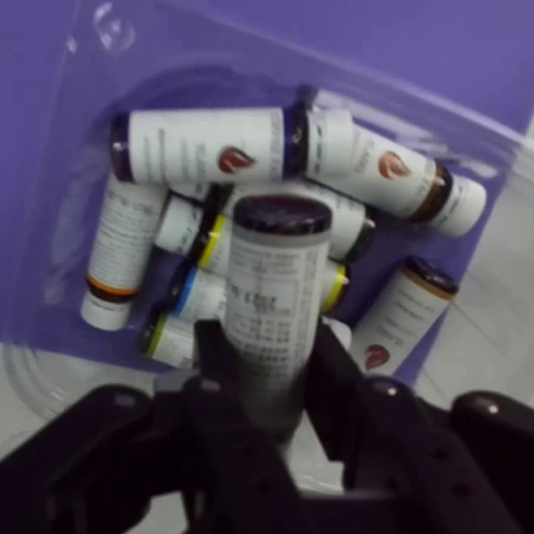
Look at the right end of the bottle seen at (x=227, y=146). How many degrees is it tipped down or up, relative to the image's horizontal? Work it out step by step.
Ends: right (x=351, y=141); left (x=109, y=151)
Result: 2 deg up

